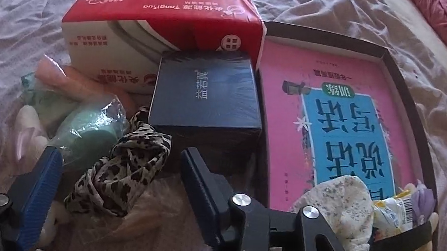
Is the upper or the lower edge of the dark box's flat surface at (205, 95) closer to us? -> lower
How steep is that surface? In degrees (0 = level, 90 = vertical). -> 7°
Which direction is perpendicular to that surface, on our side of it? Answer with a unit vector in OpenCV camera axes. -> x=0.10, y=-0.55, z=-0.83
